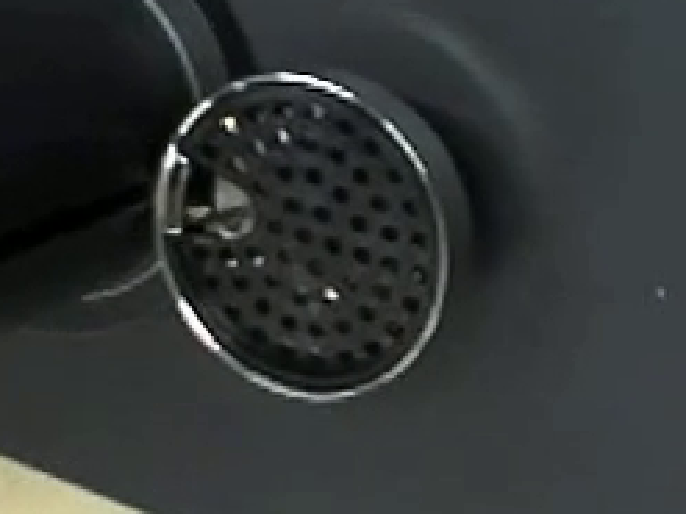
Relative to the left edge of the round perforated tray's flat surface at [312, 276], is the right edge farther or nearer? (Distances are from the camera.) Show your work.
Normal (right, down, forward): (-0.51, 0.29, -0.81)
Result: Nearer
